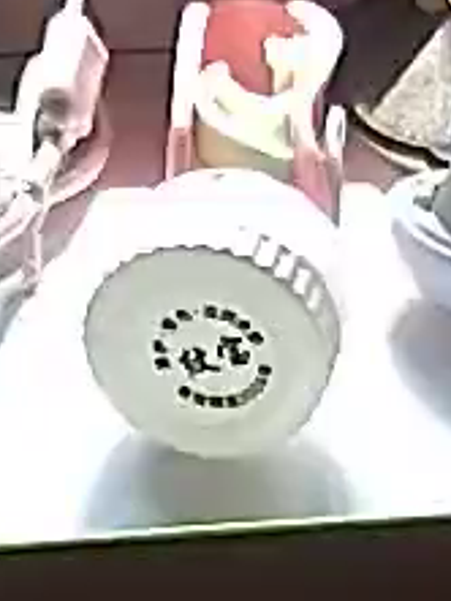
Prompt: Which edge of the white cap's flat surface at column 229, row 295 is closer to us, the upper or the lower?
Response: Upper.

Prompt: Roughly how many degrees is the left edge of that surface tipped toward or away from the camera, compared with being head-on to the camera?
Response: 6° away.

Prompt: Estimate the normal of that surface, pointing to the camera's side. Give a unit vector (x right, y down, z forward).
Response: x=-0.09, y=0.44, z=-0.89

